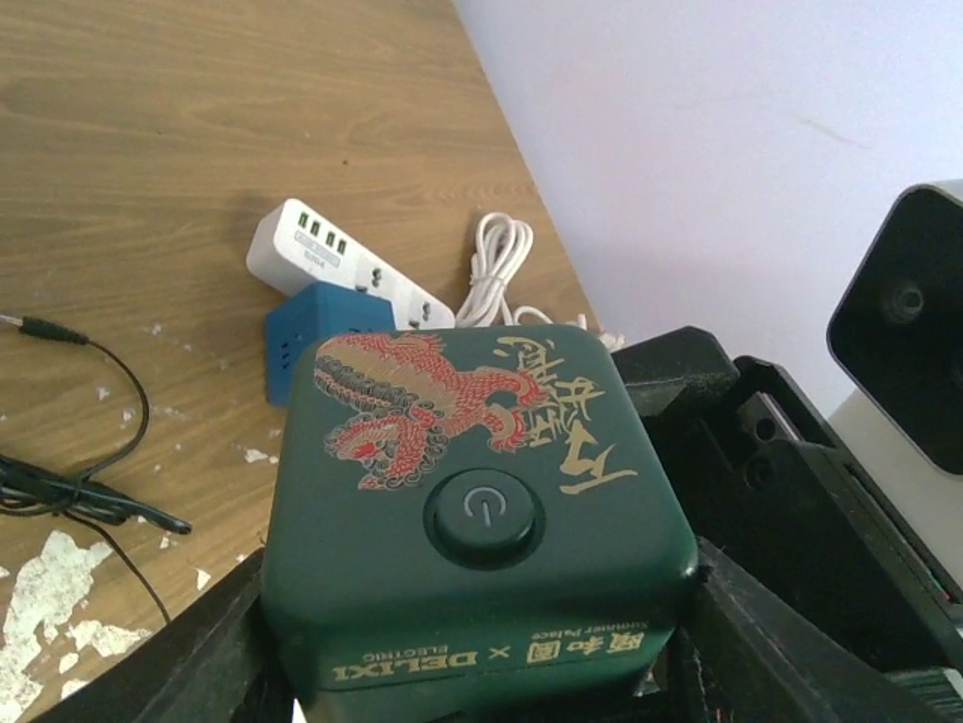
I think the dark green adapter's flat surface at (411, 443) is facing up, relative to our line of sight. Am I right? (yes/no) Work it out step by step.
Normal (right, down, forward): (0.04, -0.74, -0.67)
Result: yes

